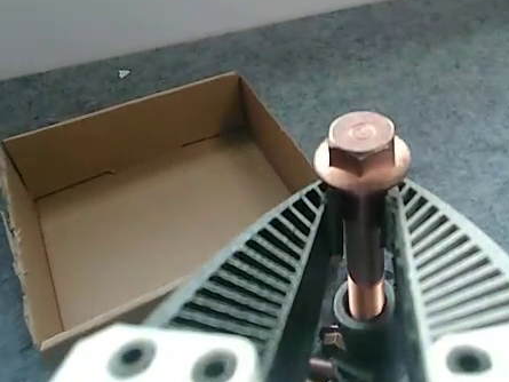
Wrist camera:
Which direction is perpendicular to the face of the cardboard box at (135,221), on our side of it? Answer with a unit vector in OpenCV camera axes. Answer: [-0.07, -0.67, -0.74]
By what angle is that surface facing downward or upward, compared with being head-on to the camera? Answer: up by 41°
